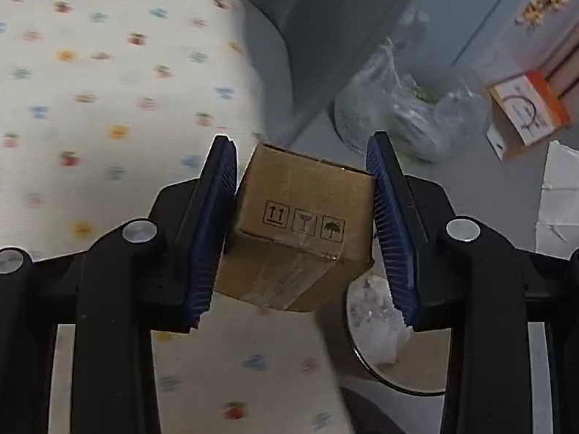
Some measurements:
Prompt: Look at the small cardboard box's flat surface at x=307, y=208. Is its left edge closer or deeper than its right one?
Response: Closer.

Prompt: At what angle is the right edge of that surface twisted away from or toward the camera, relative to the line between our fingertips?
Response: 11 degrees away.

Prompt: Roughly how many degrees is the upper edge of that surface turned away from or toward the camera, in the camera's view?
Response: 21 degrees away.

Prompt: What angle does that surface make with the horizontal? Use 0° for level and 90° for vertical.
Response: 4 degrees.

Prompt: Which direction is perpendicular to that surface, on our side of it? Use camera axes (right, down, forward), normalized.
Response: [0.19, -0.33, -0.92]

